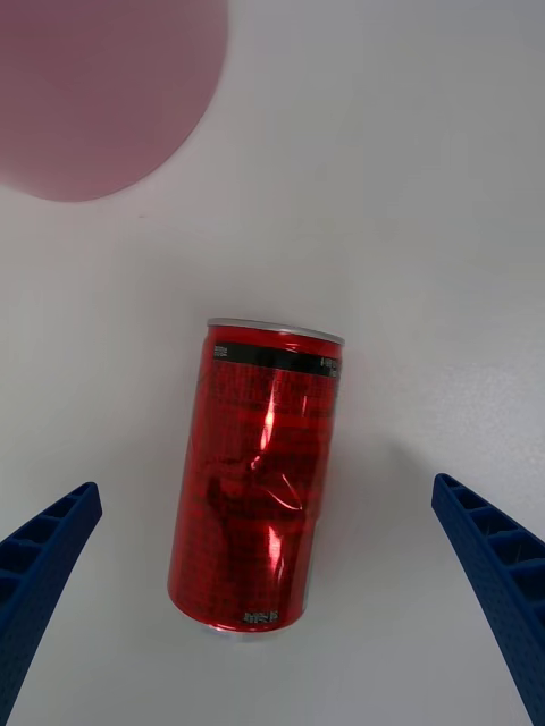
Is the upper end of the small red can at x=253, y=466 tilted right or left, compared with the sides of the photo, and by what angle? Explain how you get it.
Ends: upper x=269, y=323; lower x=236, y=631
Result: Right by 6°.
